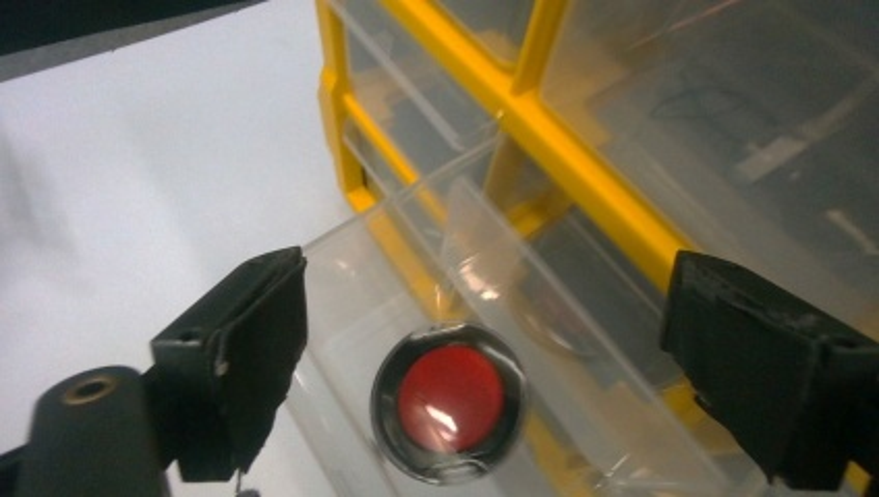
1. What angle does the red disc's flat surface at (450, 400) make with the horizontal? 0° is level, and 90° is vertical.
3°
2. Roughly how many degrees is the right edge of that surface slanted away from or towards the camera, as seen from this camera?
Away from the camera by 7°
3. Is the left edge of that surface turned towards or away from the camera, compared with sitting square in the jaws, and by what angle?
Towards the camera by 5°
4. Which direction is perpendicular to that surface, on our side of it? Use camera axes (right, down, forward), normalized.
[0.10, -0.44, -0.89]
